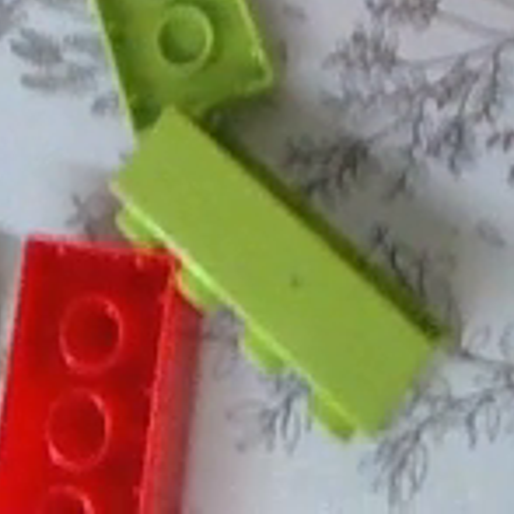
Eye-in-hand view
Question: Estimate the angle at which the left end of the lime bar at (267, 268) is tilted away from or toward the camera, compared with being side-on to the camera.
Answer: 12 degrees away from the camera

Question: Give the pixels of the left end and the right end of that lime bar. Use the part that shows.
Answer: (132, 144) and (411, 399)

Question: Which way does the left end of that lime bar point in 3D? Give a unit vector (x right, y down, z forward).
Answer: [-0.75, -0.63, 0.21]

